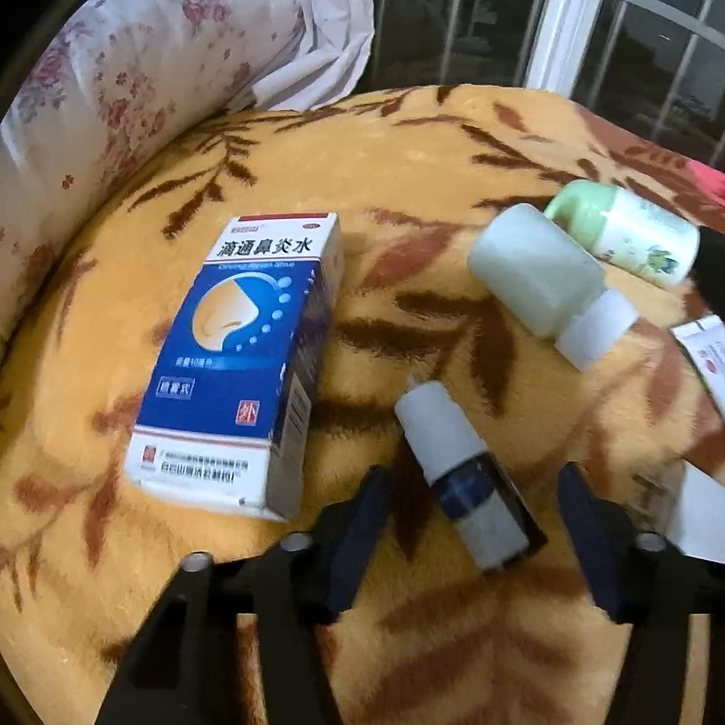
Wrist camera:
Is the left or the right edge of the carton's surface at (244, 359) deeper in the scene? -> left
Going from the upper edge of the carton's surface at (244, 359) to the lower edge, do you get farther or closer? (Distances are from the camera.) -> closer
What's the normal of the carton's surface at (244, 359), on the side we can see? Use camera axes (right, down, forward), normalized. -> [-0.08, -0.55, -0.83]
